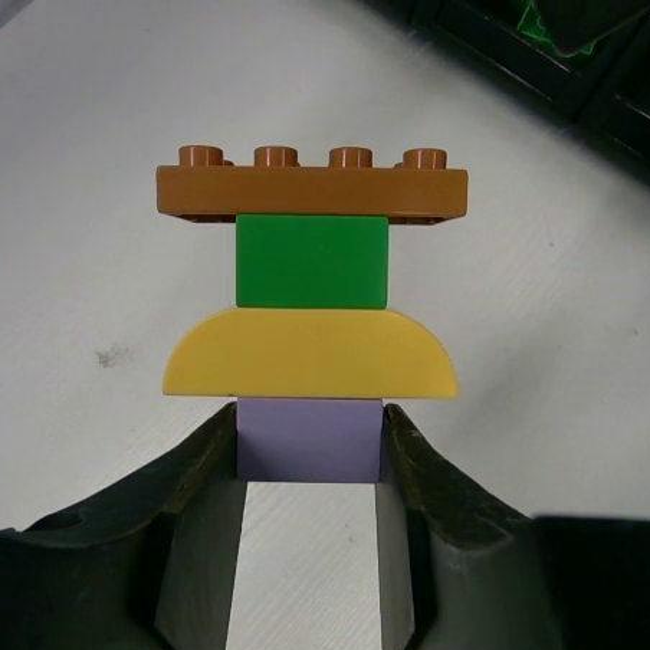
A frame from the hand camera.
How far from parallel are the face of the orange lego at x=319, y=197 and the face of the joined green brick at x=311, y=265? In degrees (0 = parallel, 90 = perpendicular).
3°

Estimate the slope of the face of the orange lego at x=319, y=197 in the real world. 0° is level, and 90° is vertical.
23°

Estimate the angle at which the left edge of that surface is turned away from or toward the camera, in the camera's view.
0°

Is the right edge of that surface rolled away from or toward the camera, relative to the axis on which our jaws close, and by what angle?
1° away

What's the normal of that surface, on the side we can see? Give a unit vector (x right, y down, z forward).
x=0.01, y=0.08, z=-1.00

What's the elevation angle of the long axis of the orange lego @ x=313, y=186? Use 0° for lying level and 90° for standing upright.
6°

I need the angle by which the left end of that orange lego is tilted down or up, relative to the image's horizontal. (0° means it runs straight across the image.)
0°

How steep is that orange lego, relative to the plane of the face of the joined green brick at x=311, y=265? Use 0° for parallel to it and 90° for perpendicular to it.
0°

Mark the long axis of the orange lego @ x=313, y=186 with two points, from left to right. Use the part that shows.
x=156, y=187 and x=467, y=186

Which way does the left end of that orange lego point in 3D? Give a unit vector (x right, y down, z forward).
x=-1.00, y=0.01, z=-0.01

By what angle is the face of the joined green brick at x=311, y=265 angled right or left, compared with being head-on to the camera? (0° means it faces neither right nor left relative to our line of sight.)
1° left

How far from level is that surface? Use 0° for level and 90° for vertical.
20°

